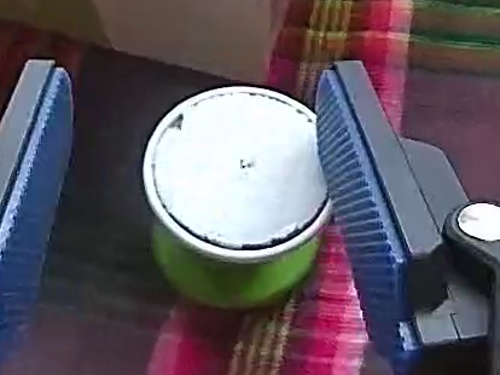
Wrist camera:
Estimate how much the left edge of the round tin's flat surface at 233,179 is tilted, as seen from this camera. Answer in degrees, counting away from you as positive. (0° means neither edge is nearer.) 3
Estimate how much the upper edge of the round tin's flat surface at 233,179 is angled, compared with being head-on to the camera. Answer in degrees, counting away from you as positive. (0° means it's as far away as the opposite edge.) 20
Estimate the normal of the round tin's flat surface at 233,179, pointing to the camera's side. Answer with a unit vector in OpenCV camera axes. (-0.03, -0.34, -0.94)
